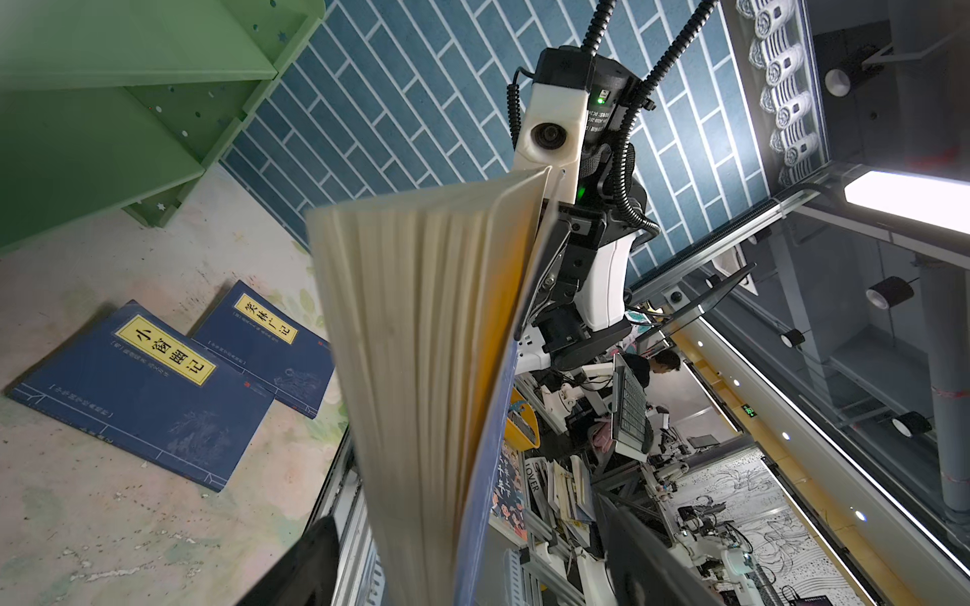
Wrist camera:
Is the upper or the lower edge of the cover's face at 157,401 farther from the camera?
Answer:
Upper.
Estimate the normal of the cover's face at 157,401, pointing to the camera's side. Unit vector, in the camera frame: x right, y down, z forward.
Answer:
[0.80, -0.49, -0.34]
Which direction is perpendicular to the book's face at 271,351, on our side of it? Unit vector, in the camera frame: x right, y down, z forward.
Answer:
[0.80, -0.50, -0.33]
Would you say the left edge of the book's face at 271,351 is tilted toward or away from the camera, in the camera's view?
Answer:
Toward.
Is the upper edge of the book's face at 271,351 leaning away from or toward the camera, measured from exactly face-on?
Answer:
Away.
